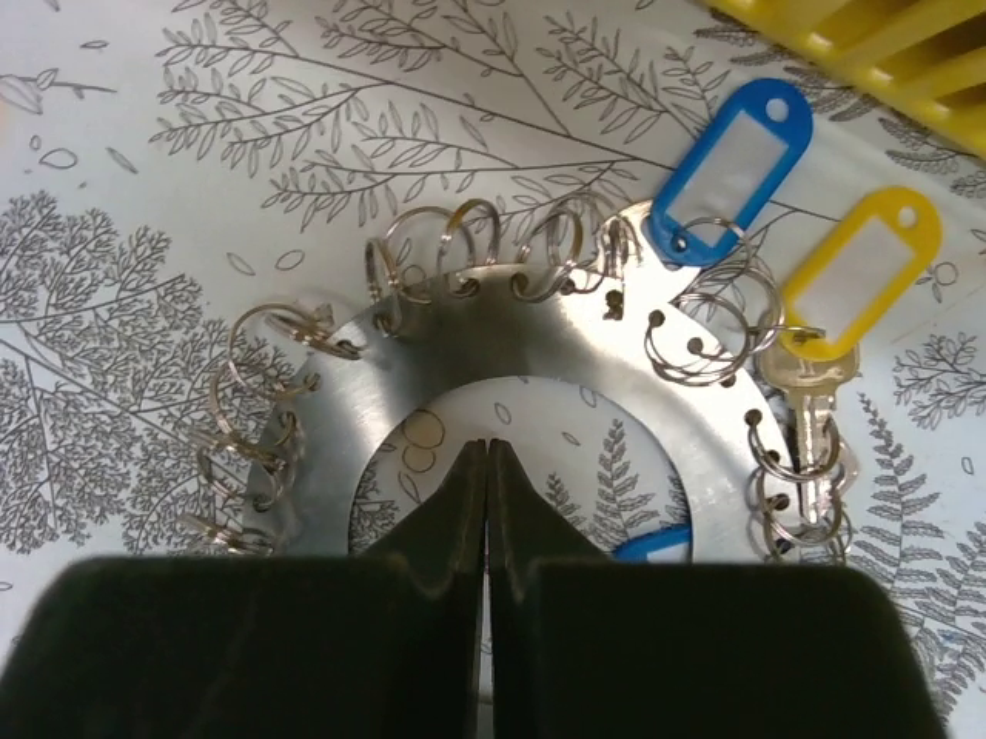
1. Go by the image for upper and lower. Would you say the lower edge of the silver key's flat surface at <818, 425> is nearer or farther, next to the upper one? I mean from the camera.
farther
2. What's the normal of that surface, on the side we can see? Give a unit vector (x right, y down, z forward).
(0.05, 0.16, -0.99)
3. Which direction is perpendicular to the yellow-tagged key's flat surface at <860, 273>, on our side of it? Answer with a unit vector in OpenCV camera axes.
(-0.02, 0.08, -1.00)
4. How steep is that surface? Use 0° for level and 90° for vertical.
2°
